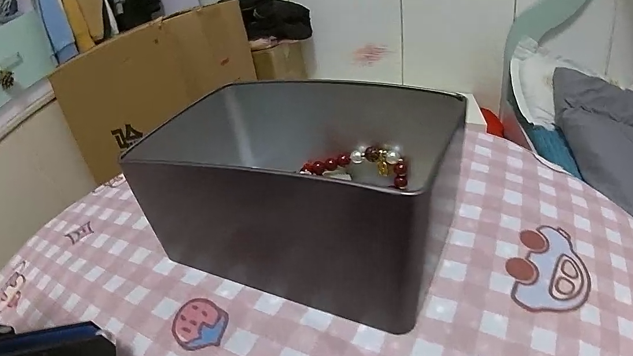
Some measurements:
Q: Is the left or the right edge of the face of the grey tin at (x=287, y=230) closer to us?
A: right
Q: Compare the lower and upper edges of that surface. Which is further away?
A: lower
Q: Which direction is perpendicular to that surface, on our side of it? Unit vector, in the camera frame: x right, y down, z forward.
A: [-0.44, 0.52, -0.73]
